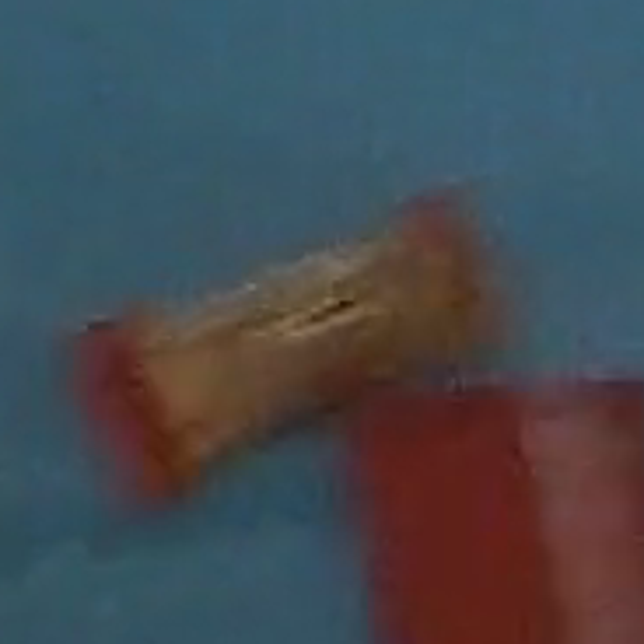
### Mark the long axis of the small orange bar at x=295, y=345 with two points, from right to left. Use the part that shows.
x=495, y=261 and x=95, y=426

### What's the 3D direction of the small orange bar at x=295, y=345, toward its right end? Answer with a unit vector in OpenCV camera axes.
(0.88, -0.35, 0.32)

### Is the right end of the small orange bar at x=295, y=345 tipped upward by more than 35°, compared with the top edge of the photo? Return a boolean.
false

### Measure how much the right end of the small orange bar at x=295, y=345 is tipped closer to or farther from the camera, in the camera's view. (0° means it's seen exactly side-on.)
18° farther

